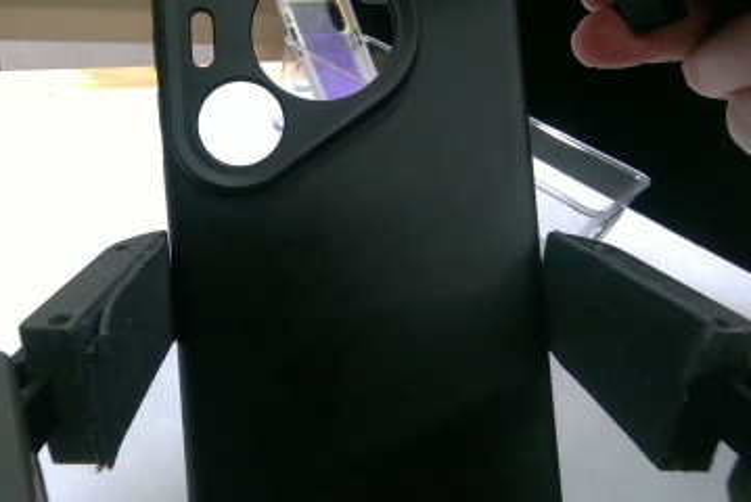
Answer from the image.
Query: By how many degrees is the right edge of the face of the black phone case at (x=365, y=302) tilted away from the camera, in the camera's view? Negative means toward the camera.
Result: 5
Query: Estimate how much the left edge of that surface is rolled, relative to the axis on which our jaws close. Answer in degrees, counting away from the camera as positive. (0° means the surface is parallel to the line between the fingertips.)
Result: 2
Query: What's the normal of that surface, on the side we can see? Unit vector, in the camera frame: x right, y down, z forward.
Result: (0.11, -0.10, -0.99)
